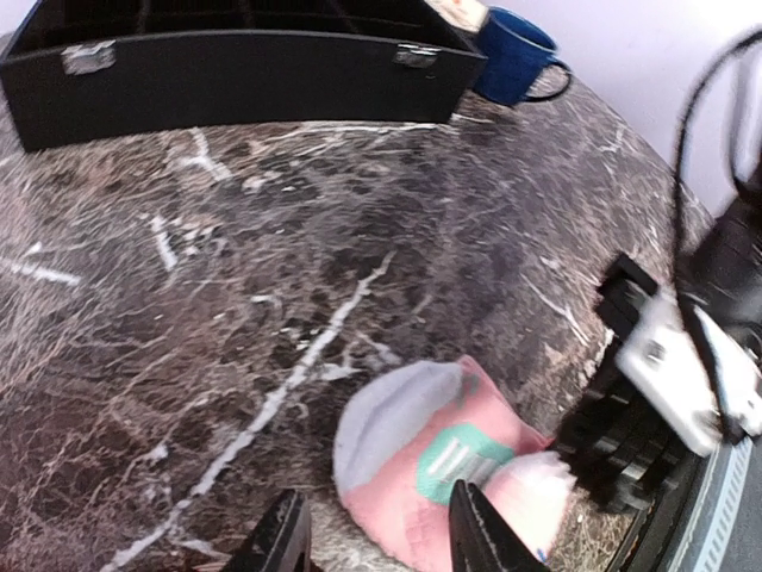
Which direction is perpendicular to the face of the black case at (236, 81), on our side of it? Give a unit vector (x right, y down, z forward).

x=0.34, y=0.86, z=-0.37

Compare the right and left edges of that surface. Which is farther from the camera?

Right

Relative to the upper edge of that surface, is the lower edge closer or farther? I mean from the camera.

Farther

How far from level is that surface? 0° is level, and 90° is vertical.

89 deg

